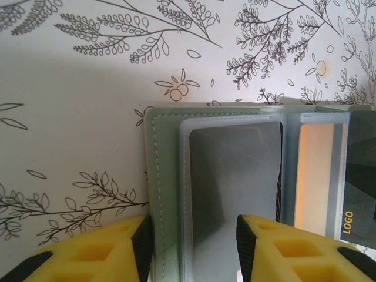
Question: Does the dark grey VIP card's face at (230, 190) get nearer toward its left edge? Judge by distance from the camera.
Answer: yep

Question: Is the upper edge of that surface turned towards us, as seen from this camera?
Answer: yep

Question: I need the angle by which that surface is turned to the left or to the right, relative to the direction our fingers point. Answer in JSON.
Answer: {"direction": "right", "degrees": 30}

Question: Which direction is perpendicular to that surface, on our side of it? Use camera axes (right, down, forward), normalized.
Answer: [0.46, 0.11, -0.88]

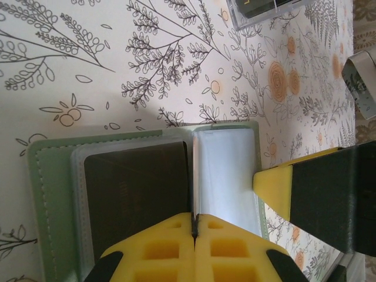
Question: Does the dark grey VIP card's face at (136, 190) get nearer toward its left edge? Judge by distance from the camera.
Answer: yep

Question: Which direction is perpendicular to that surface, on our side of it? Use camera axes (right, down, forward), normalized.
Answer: [0.67, -0.03, -0.75]

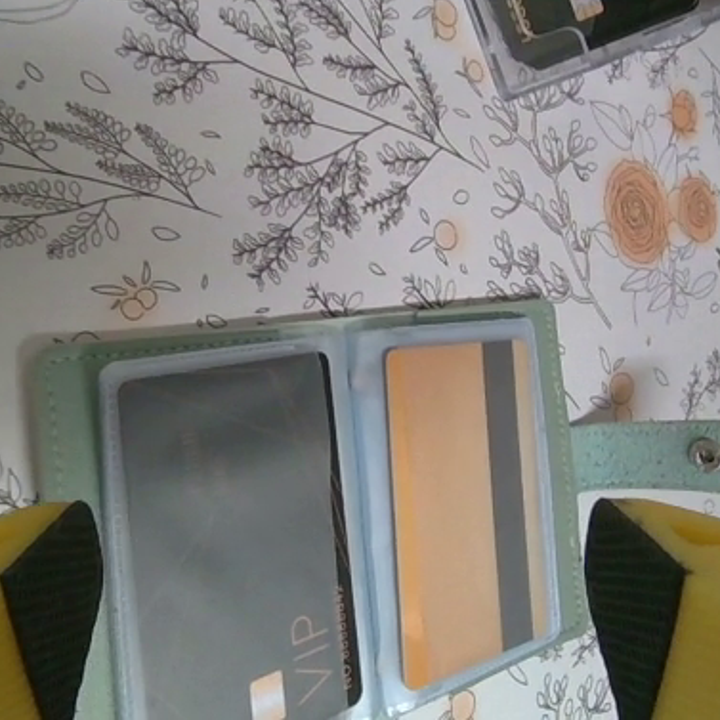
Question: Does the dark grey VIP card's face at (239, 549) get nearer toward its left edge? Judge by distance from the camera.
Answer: yep

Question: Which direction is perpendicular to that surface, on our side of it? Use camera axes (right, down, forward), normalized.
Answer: [0.60, 0.01, -0.80]

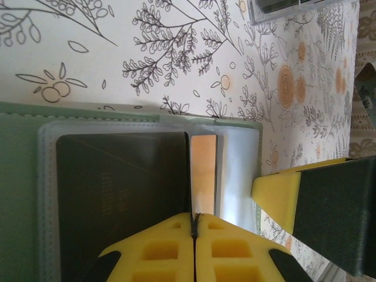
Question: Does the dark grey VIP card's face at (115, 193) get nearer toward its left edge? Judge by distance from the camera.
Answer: yep

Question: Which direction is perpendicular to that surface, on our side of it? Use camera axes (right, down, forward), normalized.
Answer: [0.74, 0.03, -0.67]

